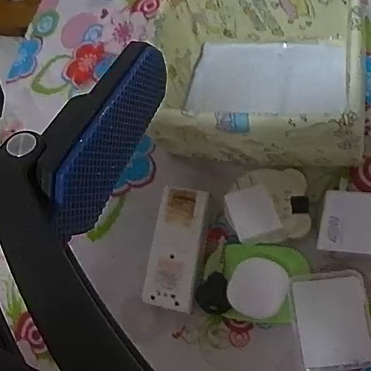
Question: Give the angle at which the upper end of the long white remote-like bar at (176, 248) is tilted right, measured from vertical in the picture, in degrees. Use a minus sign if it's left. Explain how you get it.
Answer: Ends: upper (188, 187); lower (165, 309)
Result: 11

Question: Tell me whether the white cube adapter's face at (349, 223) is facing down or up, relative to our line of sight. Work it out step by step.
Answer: Normal (right, down, forward): [-0.33, -0.36, -0.87]
Result: up

